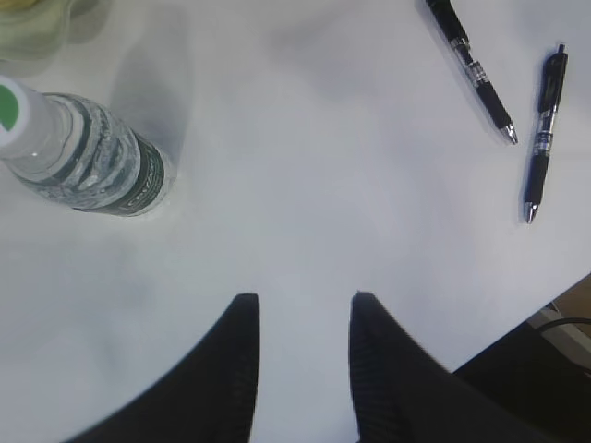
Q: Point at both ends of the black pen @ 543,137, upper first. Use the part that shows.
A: 558,44 and 528,222
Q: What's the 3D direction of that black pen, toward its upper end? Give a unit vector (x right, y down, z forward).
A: x=0.21, y=-0.98, z=0.05
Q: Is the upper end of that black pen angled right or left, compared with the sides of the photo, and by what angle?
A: Right by 10°.
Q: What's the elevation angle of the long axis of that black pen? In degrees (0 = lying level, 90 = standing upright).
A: 0°.
